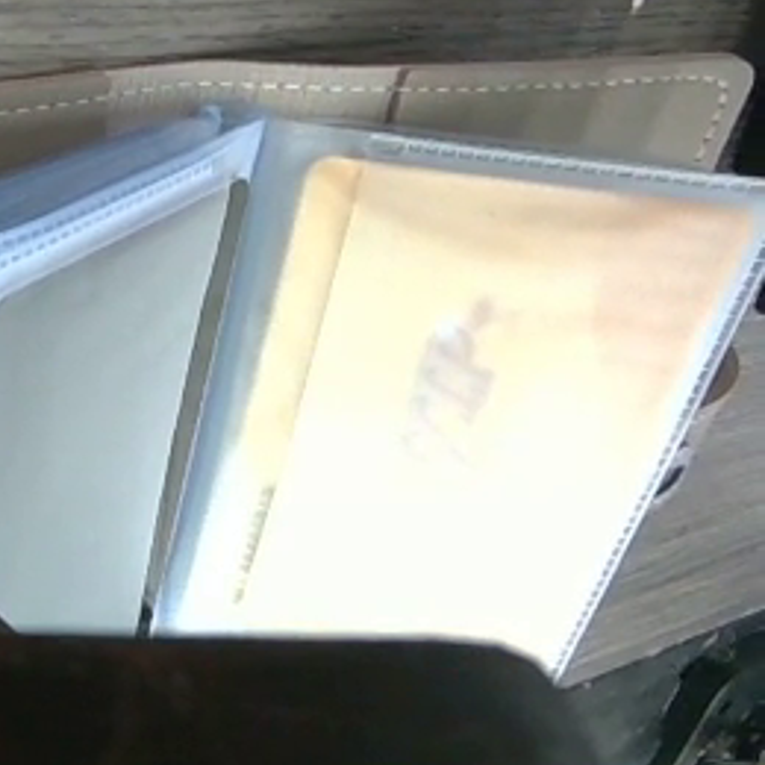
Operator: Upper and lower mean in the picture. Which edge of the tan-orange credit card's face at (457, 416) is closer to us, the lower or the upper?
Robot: upper
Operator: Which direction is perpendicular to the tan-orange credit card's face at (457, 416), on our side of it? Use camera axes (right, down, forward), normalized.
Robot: [0.05, 0.39, -0.92]
